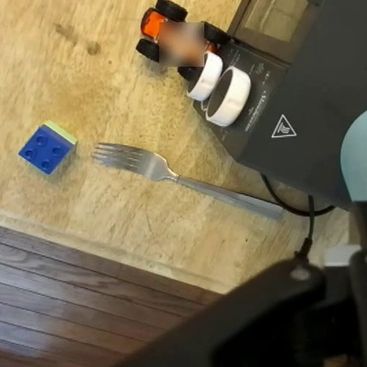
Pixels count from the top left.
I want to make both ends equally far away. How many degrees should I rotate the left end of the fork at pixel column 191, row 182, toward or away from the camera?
Turn it away from the camera by 9 degrees.
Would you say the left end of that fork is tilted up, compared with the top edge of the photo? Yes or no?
Yes.
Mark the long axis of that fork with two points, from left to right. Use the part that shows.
column 96, row 145 and column 281, row 216
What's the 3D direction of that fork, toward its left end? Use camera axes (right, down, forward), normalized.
(-0.92, -0.36, -0.14)
